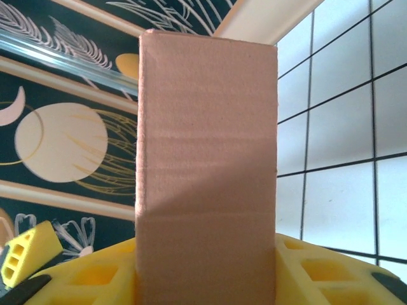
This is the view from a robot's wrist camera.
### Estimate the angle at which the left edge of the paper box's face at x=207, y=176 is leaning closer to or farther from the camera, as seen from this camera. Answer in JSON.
{"direction": "closer", "degrees": 11}

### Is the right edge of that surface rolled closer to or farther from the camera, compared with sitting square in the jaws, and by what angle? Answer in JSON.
{"direction": "farther", "degrees": 11}

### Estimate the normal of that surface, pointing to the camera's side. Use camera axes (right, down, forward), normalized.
[0.17, -0.02, -0.98]

